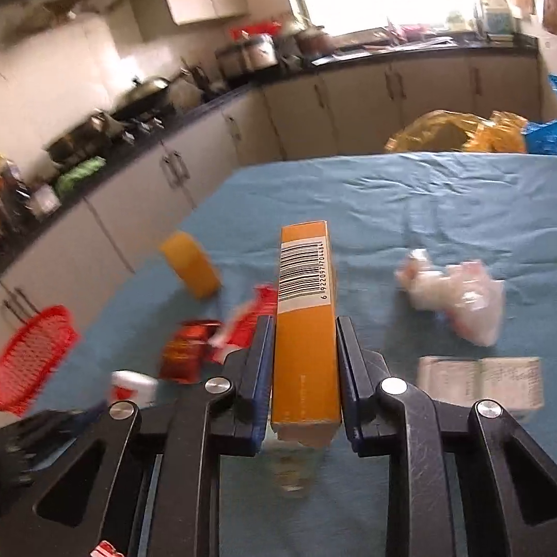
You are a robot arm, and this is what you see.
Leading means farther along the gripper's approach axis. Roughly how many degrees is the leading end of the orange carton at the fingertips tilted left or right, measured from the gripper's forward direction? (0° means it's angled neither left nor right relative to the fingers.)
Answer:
1 degree right
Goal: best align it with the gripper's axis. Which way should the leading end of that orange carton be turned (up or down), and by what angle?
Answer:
Turn it 26 degrees down
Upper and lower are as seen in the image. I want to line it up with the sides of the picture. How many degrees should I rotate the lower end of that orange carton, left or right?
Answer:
0 degrees
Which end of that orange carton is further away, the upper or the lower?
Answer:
Upper
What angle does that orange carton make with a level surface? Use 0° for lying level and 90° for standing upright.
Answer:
4 degrees
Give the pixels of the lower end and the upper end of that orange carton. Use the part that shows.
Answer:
(304, 446) and (305, 220)
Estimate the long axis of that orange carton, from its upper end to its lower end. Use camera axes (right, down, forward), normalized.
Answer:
(-0.06, 0.73, -0.68)
